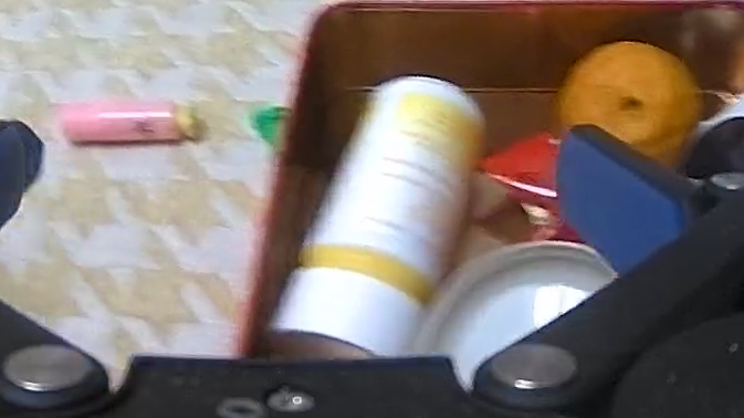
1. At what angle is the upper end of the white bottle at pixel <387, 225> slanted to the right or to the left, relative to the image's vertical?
23° to the right.
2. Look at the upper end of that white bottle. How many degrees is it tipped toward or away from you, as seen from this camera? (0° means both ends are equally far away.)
30° away from me.
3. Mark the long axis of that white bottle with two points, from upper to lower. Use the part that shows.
<445, 81> and <325, 365>
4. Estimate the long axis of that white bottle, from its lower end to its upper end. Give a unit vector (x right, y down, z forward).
x=0.34, y=-0.80, z=0.49
